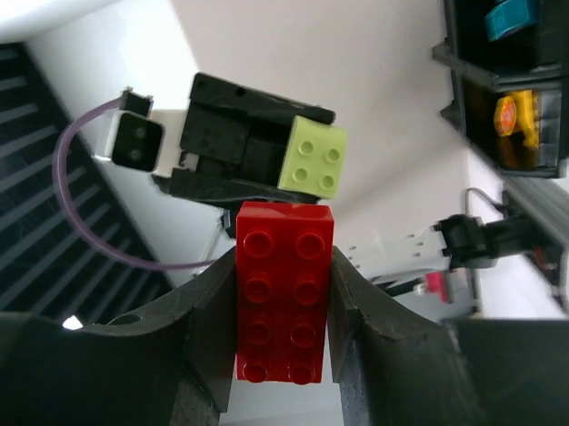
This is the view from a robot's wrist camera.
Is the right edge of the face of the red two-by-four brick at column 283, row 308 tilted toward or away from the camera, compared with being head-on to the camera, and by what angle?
toward the camera by 4°

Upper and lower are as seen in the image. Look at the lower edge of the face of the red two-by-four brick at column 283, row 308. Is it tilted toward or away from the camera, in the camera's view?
away from the camera

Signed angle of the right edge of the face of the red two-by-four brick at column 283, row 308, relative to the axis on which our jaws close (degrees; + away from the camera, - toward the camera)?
-1

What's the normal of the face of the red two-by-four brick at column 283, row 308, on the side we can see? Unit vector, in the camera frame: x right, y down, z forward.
x=-0.06, y=0.24, z=-0.97

